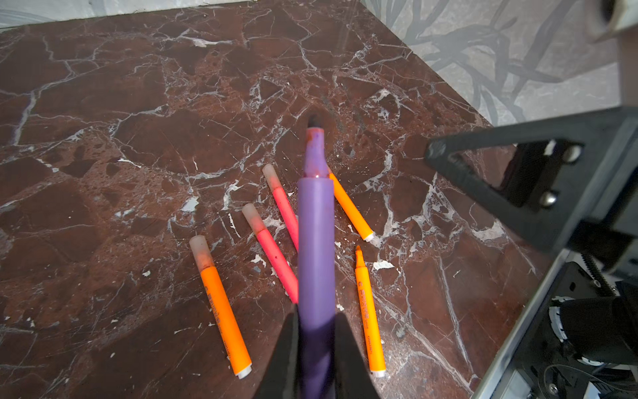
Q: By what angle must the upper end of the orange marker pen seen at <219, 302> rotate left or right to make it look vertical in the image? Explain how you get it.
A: Ends: upper <194, 236>; lower <246, 376>
Result: Turn it right by 20 degrees
